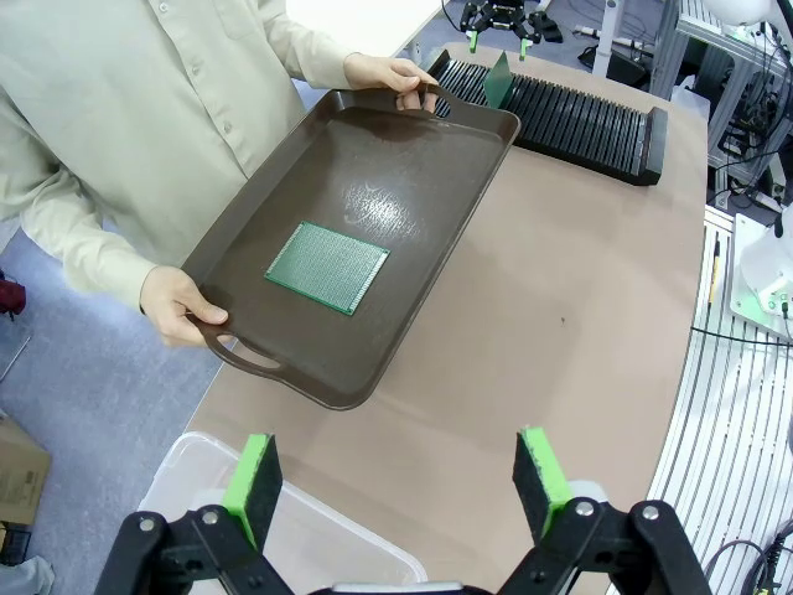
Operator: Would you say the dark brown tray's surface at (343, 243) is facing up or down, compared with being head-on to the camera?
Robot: up
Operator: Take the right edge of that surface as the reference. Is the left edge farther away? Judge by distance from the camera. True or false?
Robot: true
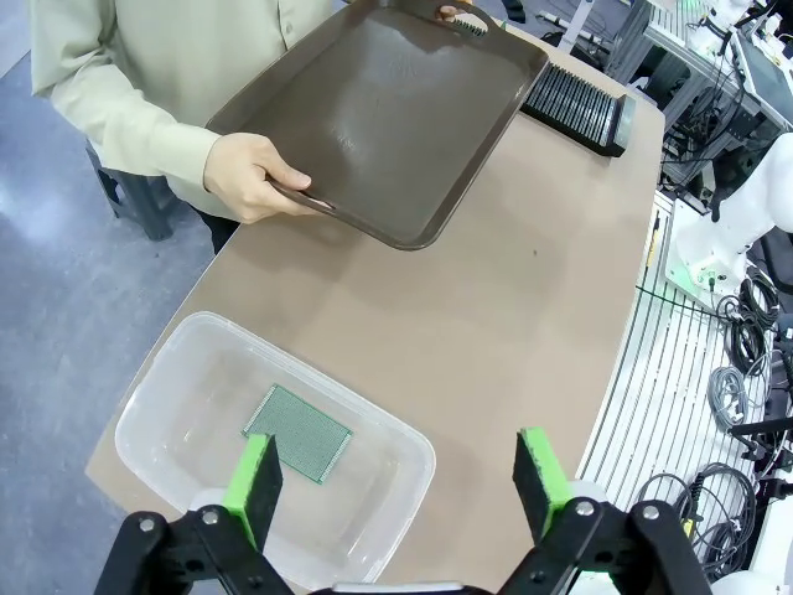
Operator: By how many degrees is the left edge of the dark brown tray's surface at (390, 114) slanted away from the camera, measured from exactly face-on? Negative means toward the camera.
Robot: 0
